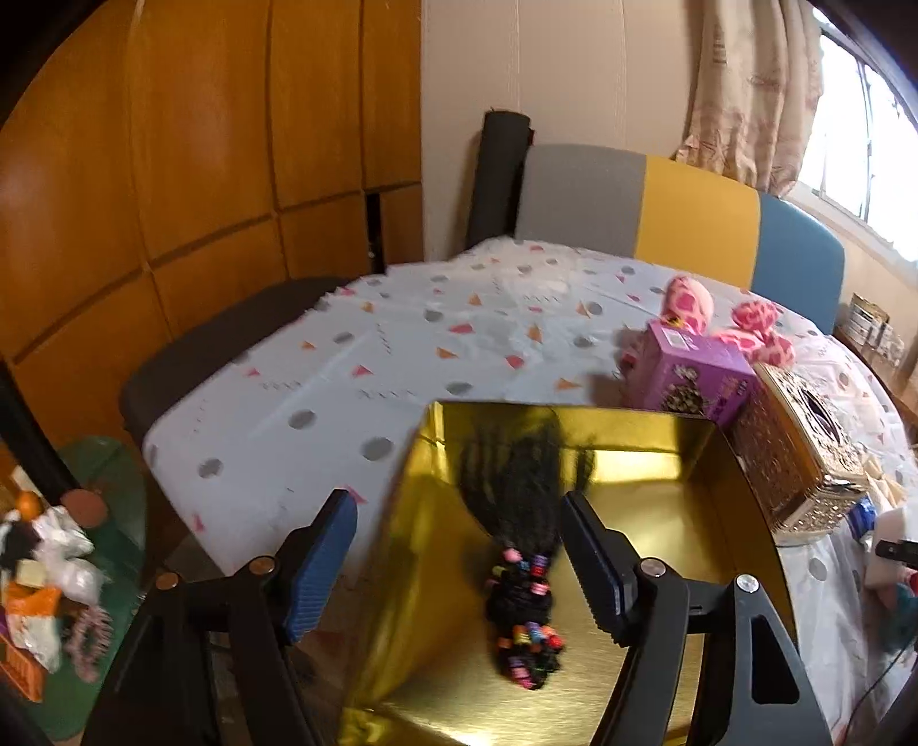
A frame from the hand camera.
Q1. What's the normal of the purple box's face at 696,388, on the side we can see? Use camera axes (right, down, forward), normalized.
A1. (-0.24, 0.50, -0.83)

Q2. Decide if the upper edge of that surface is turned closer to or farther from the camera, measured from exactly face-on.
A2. closer

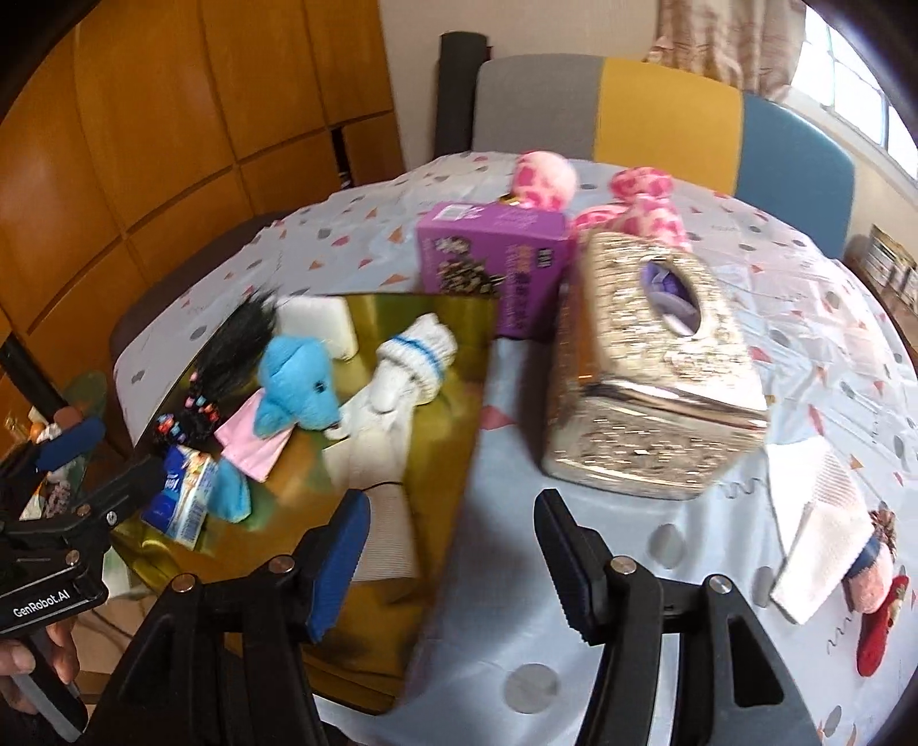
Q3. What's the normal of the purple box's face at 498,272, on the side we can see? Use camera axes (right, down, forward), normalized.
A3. (-0.31, 0.67, -0.67)

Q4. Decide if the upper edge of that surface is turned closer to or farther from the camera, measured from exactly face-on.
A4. closer

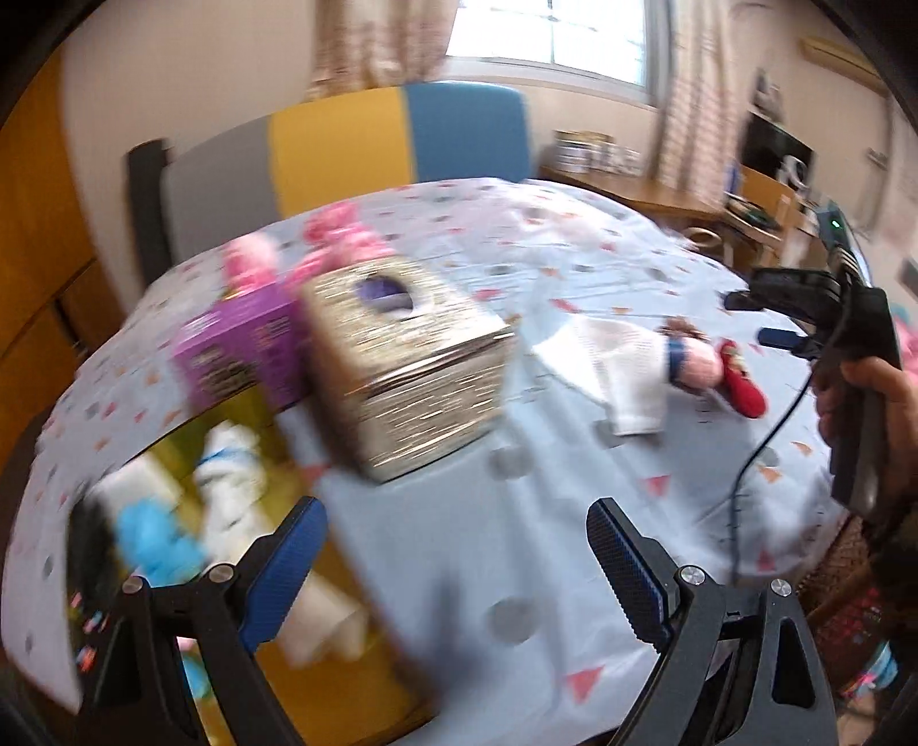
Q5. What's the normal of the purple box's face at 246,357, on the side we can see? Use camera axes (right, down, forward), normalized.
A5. (0.51, 0.52, -0.69)

